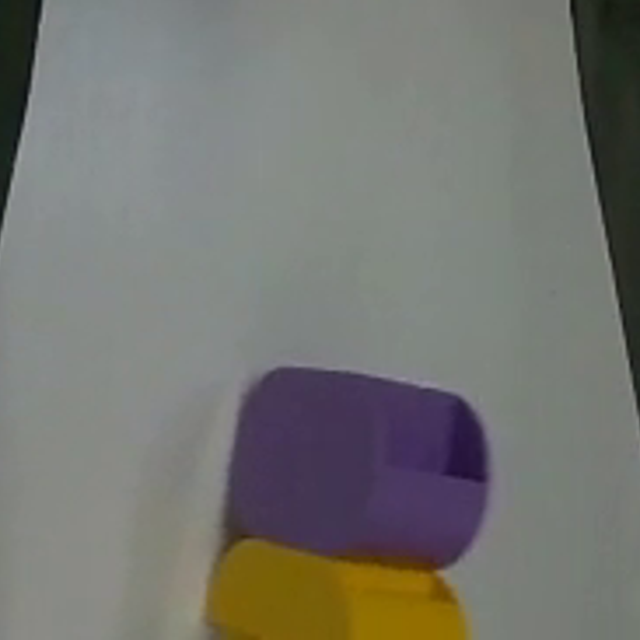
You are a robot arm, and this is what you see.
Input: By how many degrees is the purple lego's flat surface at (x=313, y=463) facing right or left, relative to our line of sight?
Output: 55° left
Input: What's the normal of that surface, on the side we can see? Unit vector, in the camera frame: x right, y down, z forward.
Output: [-0.80, -0.22, -0.55]
